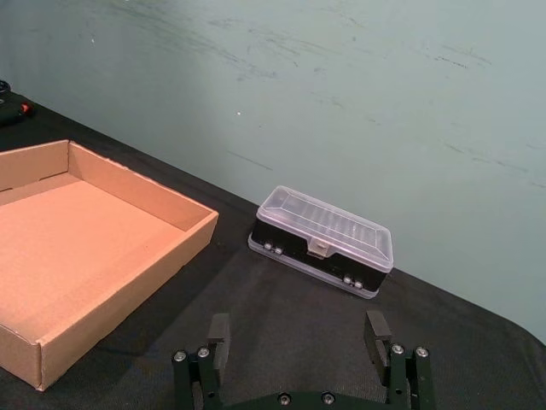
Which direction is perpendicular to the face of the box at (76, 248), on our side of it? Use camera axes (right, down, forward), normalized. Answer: x=0.31, y=-0.84, z=-0.43
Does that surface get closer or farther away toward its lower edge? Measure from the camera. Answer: Closer.
